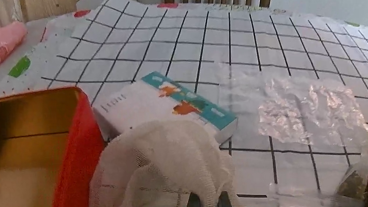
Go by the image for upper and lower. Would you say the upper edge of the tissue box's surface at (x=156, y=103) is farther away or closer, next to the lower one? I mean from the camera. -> Farther away.
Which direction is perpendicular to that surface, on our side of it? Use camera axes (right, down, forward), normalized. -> (-0.05, -0.76, -0.64)
